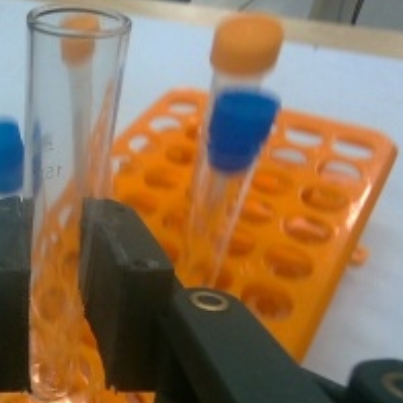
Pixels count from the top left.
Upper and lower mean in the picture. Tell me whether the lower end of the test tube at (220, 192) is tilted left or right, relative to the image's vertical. left
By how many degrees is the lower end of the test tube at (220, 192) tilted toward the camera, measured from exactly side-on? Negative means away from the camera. -42
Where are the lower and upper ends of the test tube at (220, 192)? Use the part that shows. (196, 287) and (246, 90)
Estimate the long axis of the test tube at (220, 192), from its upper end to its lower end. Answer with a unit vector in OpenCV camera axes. [-0.14, 0.74, 0.66]
